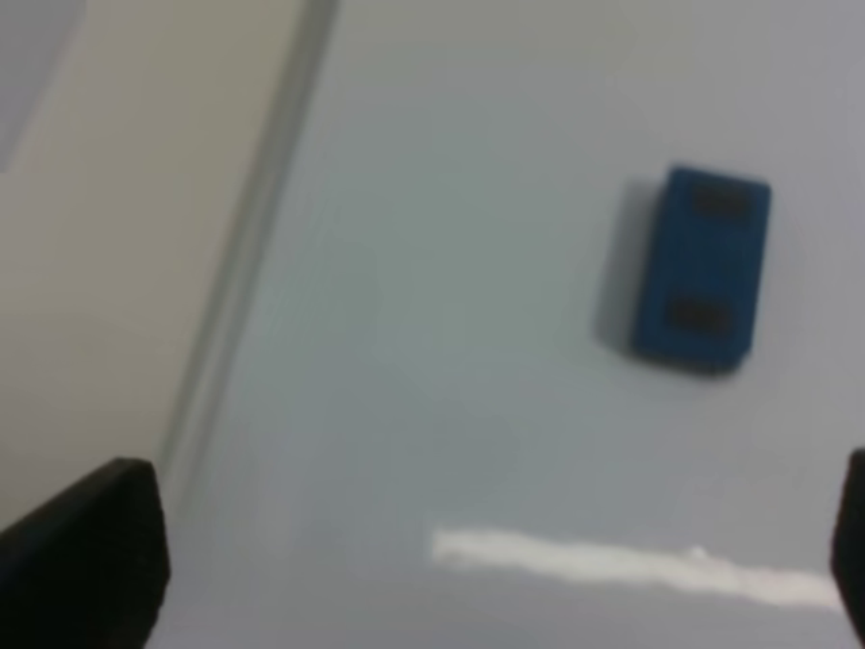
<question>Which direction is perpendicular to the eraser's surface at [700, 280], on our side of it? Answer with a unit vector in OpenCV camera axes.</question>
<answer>(-0.09, -0.32, -0.94)</answer>
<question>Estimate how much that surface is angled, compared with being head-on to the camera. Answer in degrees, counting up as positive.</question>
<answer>22</answer>
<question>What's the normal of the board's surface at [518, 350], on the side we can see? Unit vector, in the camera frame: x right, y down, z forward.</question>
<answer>(-0.04, -0.34, -0.94)</answer>
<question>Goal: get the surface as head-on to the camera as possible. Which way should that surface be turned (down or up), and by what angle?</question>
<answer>Turn it 18° down.</answer>
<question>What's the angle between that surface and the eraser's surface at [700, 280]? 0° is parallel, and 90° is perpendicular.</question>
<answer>3°.</answer>
